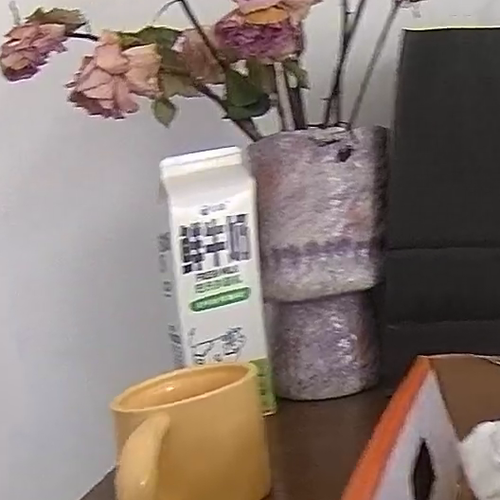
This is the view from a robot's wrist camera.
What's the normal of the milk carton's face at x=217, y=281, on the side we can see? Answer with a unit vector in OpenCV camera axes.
(0.27, -0.01, -0.96)
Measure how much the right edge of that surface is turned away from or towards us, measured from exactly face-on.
13° away
